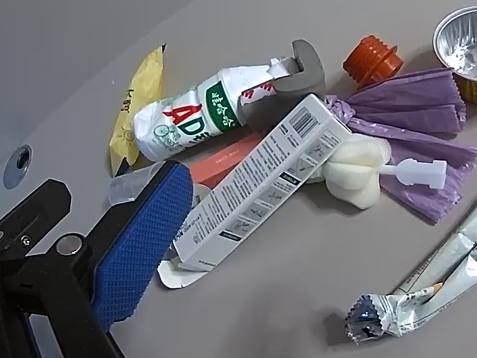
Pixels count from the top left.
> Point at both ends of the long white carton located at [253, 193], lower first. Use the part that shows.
[174, 272] and [331, 110]
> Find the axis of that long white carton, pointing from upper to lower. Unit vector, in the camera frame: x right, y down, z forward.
(-0.65, 0.69, 0.31)
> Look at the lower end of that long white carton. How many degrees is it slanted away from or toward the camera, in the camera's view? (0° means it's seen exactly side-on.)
20 degrees away.
